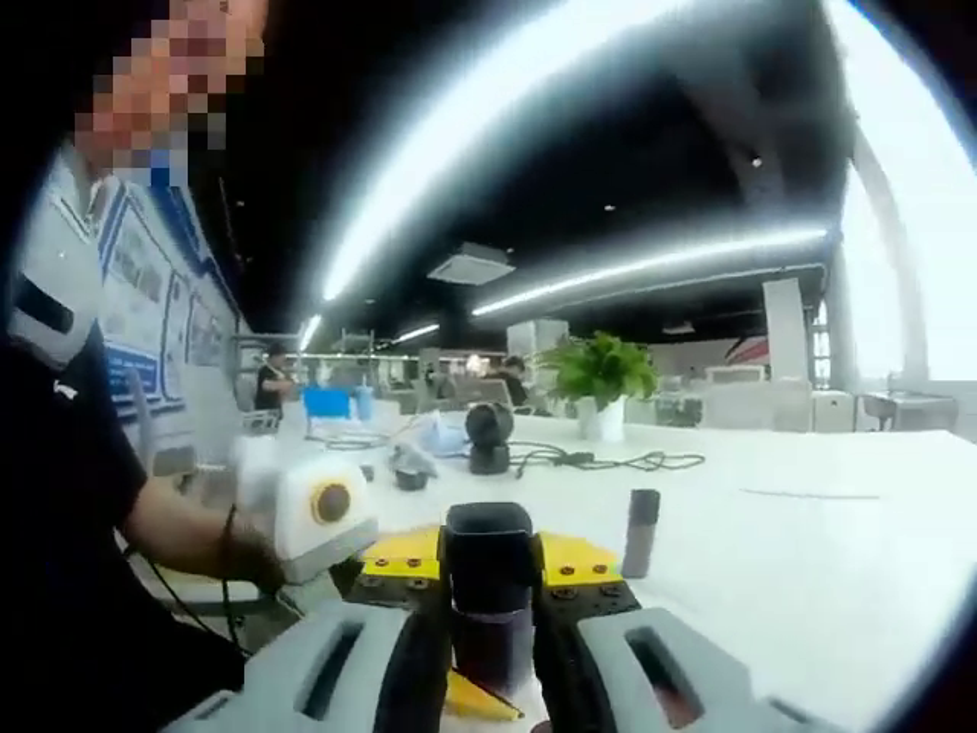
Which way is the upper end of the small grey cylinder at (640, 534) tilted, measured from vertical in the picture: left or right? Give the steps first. Ends: upper (646, 489); lower (632, 578)
Result: right
